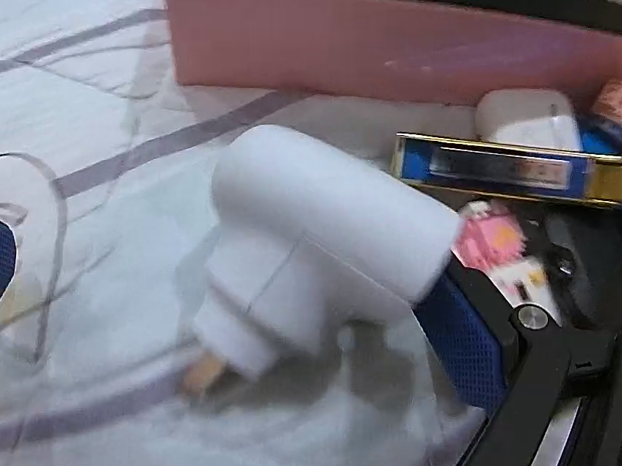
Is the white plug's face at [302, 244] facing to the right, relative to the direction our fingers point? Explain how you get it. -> Normal (right, down, forward): (-0.31, 0.02, -0.95)
Fingers: (-0.23, -0.55, 0.80)
Result: no
